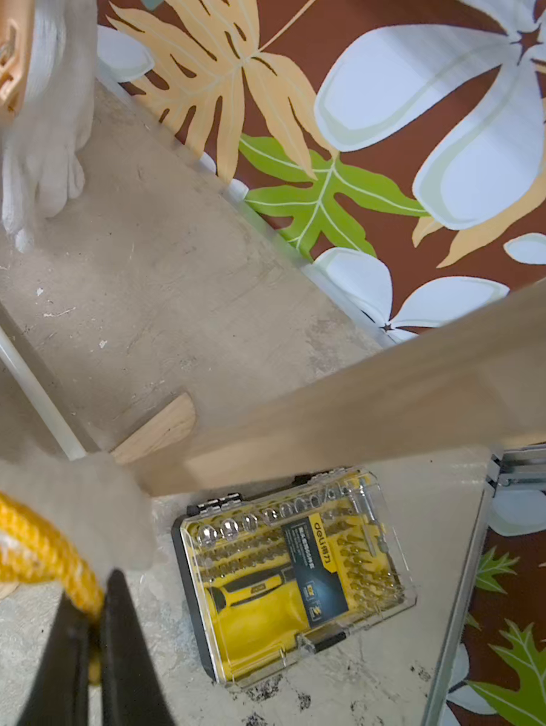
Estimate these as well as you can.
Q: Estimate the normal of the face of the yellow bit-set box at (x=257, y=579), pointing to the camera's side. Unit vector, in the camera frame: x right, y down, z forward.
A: (0.53, -0.24, -0.82)
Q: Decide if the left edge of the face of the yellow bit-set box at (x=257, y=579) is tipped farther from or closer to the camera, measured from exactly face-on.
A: Closer to the camera
